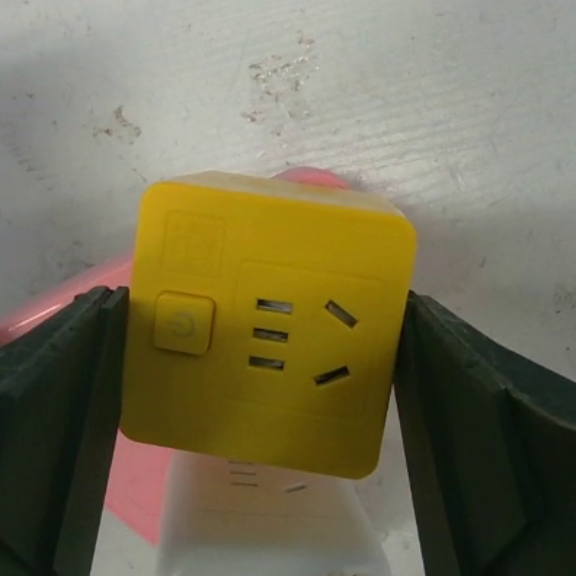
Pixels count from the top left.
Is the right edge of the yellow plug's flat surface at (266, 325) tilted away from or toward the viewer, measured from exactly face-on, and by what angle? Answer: toward by 5°
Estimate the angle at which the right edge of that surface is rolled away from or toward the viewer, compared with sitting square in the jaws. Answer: toward by 5°
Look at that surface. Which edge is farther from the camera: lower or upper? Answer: lower
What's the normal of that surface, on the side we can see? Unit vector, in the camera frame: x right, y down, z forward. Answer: [-0.06, 0.23, -0.97]
